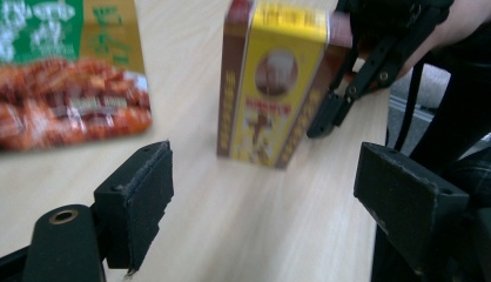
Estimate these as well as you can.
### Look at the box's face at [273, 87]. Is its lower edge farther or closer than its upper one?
Farther.

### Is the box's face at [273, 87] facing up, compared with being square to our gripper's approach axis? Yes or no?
No.

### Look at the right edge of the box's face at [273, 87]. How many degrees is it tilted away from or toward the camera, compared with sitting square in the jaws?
10° toward.

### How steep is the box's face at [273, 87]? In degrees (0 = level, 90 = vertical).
89°.

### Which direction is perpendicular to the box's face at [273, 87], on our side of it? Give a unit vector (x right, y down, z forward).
x=-0.17, y=0.77, z=-0.62

